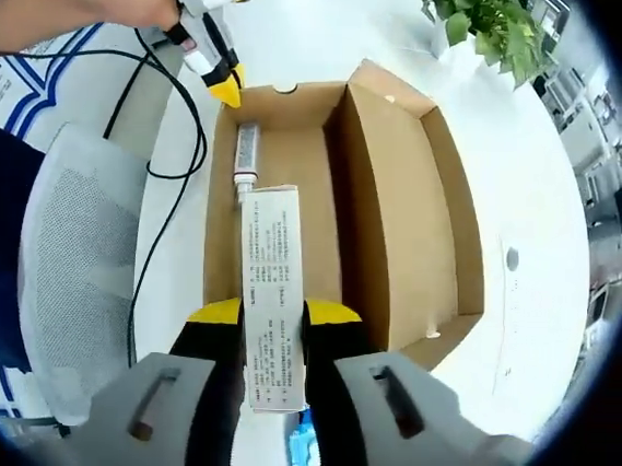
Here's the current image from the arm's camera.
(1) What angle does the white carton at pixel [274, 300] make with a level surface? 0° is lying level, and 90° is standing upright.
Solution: 5°
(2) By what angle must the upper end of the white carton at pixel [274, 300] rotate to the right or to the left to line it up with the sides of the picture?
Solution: Turn it 2° right
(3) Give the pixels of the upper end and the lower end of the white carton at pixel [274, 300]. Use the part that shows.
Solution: [271, 186] and [278, 411]
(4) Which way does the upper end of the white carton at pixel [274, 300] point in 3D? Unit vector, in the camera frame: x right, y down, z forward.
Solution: x=-0.06, y=-0.99, z=0.12
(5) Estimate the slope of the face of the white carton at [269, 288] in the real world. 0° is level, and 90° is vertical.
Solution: 5°
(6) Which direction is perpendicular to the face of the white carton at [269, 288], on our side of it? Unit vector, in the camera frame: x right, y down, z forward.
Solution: x=0.05, y=-0.13, z=-0.99
